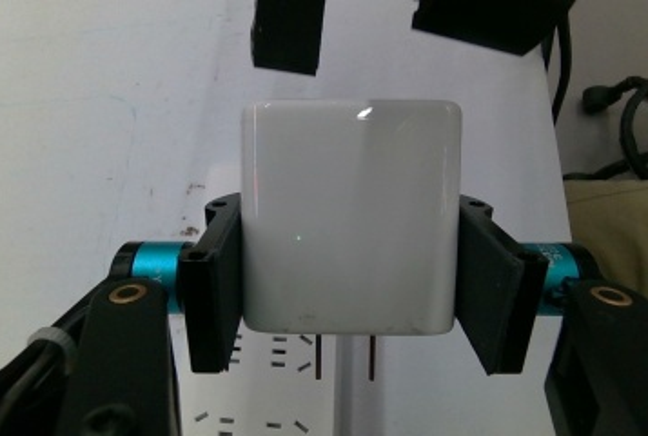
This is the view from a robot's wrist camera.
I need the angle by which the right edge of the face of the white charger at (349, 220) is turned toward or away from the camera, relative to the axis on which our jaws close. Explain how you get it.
Normal (right, down, forward): [-0.03, 0.09, -1.00]
Line between the fingertips: [1.00, 0.00, 0.04]
Result: 4° toward
